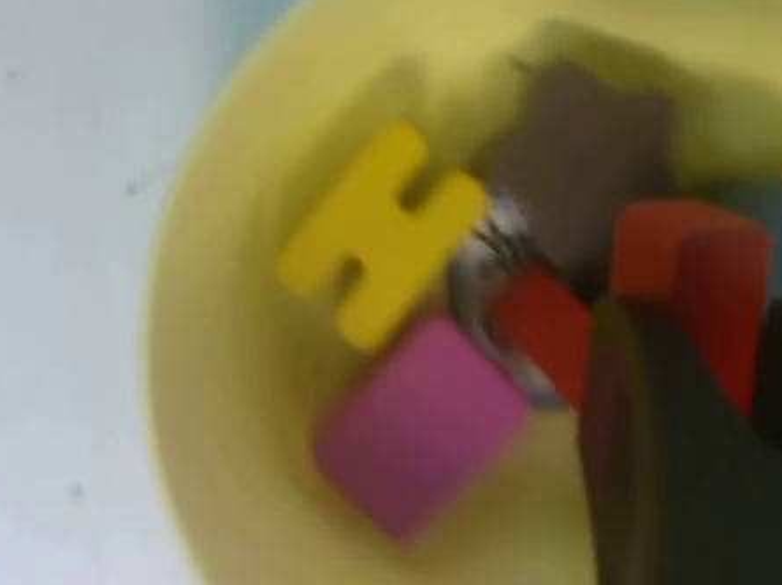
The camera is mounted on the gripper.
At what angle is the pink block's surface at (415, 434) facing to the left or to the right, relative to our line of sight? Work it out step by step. Normal (right, down, forward): (0.04, 0.07, -1.00)
Result: Right by 3°
